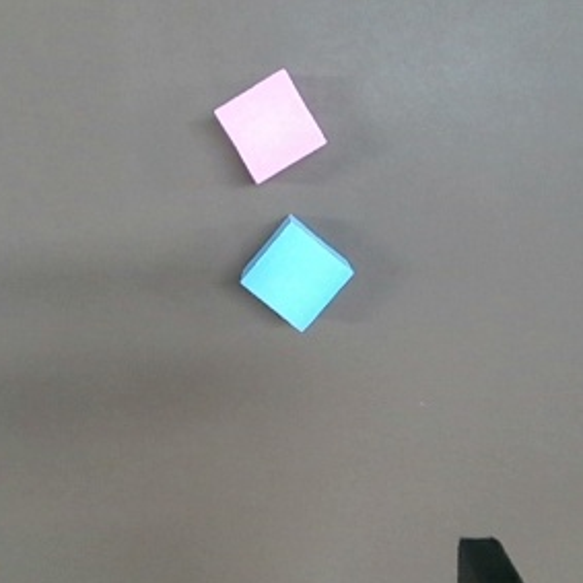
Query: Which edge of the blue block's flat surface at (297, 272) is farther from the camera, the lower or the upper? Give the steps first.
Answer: Normal (right, down, forward): x=0.01, y=0.17, z=-0.99
Result: the lower edge
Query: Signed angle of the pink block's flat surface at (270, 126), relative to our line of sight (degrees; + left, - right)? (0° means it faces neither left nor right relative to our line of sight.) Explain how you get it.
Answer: Normal (right, down, forward): x=0.02, y=0.19, z=-0.98
Result: 0
